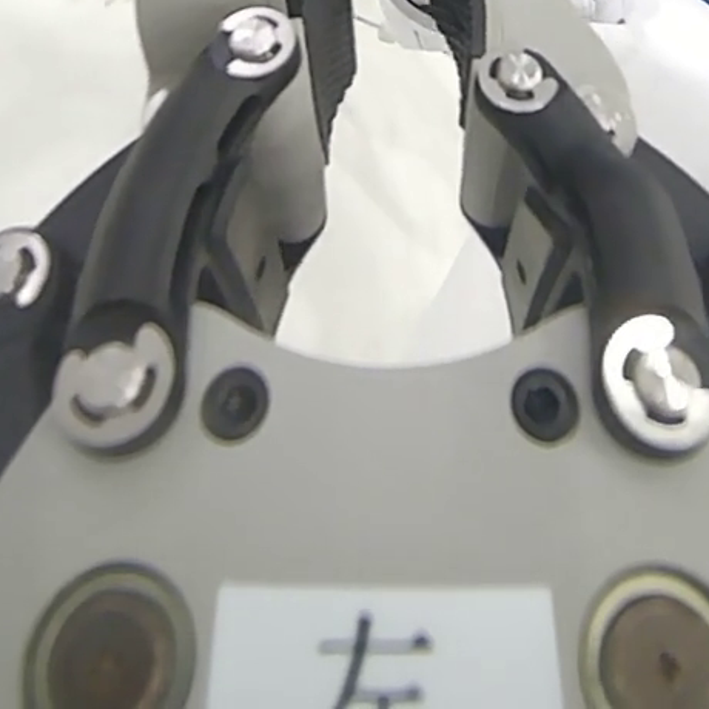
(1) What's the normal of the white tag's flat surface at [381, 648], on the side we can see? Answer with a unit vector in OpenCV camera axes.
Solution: x=-0.03, y=-0.13, z=-0.99
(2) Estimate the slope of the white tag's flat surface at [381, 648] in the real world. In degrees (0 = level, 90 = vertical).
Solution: 51 degrees
